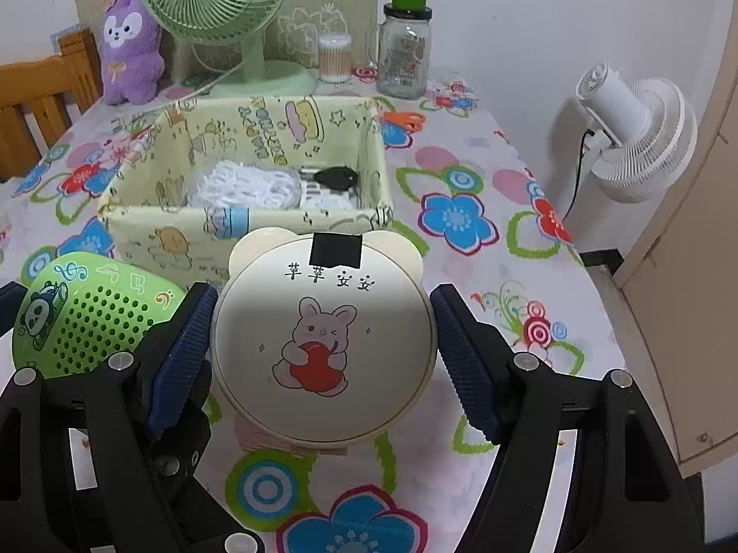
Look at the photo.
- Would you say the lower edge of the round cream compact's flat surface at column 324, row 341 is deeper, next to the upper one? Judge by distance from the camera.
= No
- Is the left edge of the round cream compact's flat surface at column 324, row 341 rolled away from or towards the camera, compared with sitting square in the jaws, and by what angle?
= 1° away
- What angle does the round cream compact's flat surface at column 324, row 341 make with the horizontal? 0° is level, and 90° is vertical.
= 13°
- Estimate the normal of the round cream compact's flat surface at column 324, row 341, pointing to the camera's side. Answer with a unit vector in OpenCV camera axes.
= [0.09, -0.39, -0.92]
